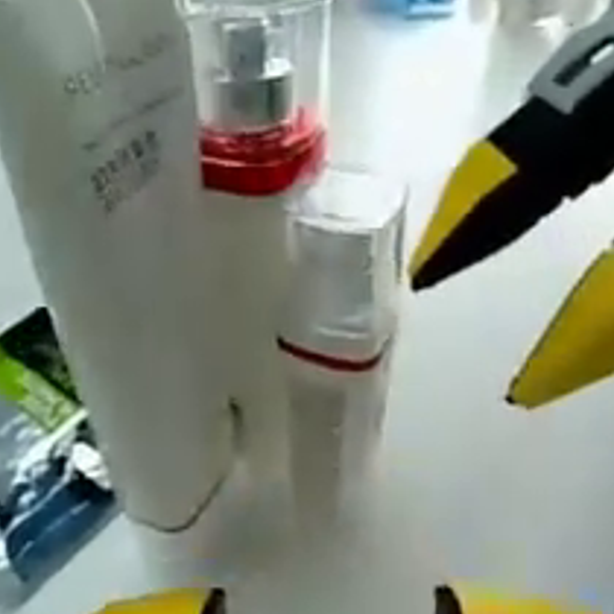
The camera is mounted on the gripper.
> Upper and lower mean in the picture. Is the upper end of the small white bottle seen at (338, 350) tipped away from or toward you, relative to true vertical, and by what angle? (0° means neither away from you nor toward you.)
away by 5 deg
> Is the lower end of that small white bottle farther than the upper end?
yes
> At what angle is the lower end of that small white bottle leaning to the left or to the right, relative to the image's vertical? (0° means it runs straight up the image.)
left by 5 deg
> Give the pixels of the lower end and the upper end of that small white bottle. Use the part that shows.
(320, 530) and (354, 170)
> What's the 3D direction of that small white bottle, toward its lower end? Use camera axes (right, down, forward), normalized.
x=-0.04, y=0.83, z=0.56
